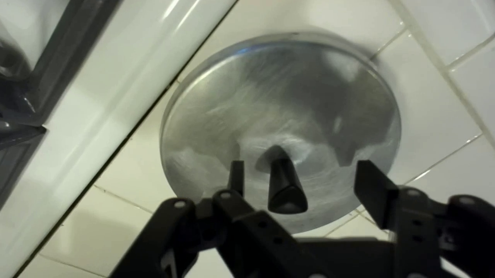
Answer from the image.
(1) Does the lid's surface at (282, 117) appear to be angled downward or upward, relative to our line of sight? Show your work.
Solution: Normal (right, down, forward): (0.01, 0.54, -0.84)
Result: Down
